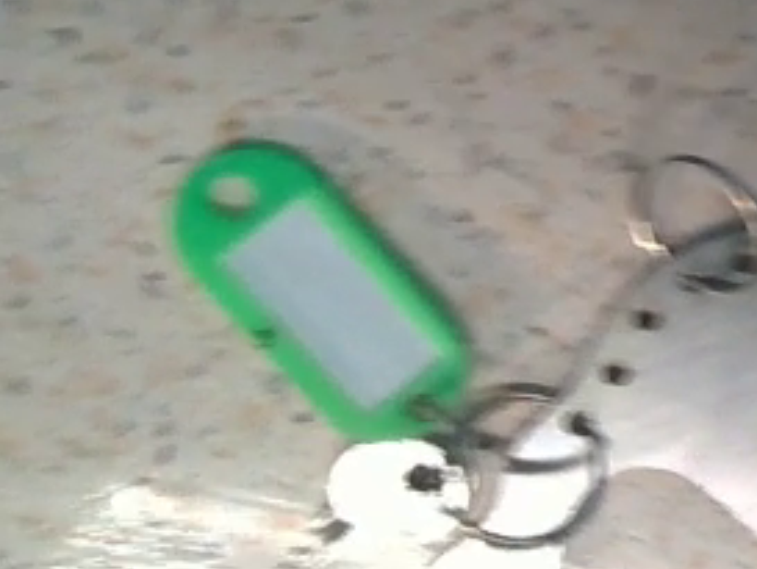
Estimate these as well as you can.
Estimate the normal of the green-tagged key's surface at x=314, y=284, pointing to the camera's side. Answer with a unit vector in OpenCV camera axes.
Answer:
[-0.18, 0.18, -0.97]
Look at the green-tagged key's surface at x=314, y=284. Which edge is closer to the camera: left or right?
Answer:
the right edge
